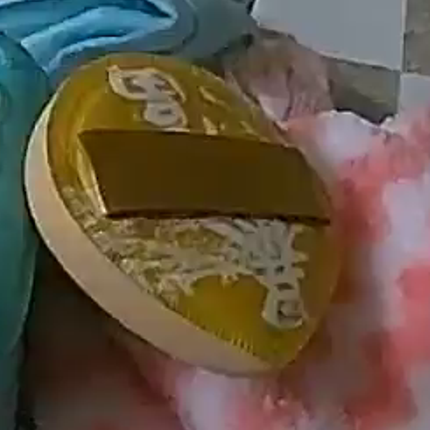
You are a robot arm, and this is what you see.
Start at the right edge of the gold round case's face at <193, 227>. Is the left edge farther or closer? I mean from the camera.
Closer.
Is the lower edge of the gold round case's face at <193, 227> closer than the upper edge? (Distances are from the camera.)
Yes.
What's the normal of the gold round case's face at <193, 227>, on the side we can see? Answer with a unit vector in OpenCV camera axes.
[0.51, -0.47, -0.72]
